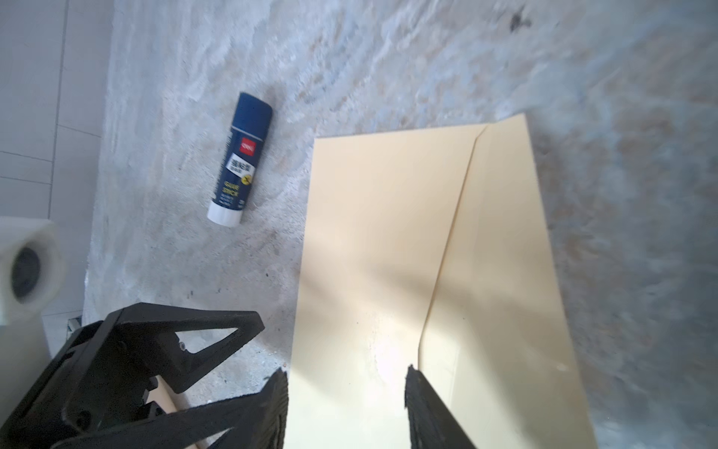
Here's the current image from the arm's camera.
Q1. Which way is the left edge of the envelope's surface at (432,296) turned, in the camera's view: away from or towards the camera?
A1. away

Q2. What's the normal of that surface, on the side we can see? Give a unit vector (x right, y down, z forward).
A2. [-0.49, -0.08, -0.87]

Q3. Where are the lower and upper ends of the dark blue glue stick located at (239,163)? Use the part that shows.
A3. (223,225) and (256,98)

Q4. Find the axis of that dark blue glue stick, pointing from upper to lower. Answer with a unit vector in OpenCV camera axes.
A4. [-0.37, 0.91, 0.15]

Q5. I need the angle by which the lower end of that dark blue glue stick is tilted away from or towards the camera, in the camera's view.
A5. away by 7°

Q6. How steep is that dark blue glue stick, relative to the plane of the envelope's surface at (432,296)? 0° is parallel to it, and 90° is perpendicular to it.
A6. 1°

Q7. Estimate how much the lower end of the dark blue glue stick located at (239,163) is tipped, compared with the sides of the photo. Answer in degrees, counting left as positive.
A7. 14

